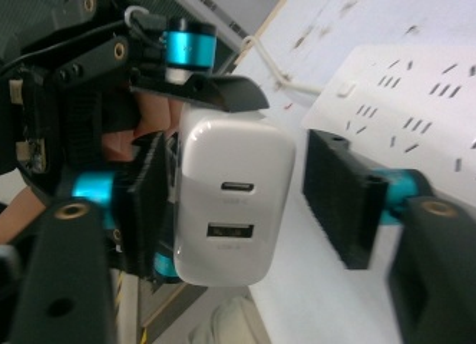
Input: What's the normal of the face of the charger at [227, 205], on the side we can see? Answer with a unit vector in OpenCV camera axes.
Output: [0.10, 0.36, -0.93]
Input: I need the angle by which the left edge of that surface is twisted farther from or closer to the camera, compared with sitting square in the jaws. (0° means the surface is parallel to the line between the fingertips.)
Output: 1 degree closer
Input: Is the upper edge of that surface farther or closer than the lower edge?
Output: closer
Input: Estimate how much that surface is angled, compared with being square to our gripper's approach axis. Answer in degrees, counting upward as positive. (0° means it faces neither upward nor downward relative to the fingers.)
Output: -3
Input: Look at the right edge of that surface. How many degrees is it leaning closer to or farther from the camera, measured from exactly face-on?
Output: 5 degrees farther
